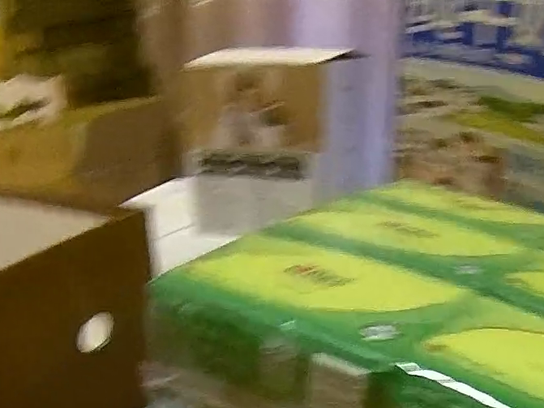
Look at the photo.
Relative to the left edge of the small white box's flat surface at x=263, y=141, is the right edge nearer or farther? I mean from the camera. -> nearer
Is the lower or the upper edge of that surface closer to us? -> upper
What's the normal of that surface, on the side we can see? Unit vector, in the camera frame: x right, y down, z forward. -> x=-0.41, y=0.27, z=-0.87
